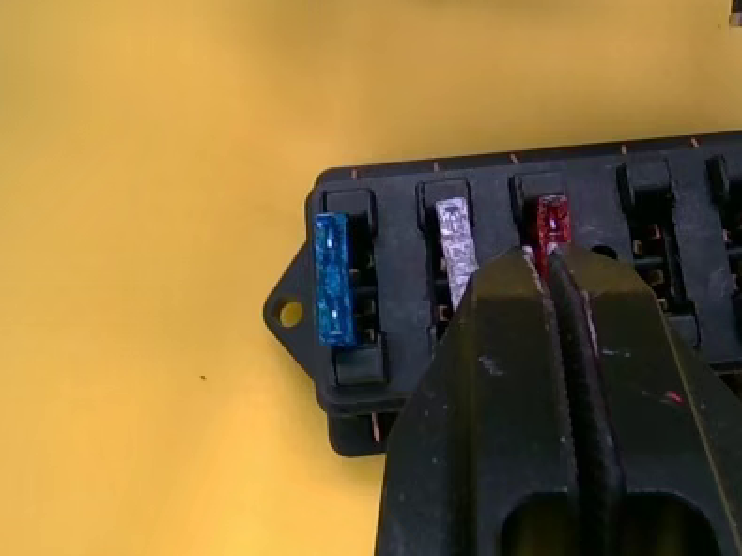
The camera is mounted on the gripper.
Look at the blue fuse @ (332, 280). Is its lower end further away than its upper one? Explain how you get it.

Ends: lower (337, 348); upper (328, 213)
Axis, upper to lower (right, down, forward): x=0.08, y=0.98, z=-0.19
Result: no

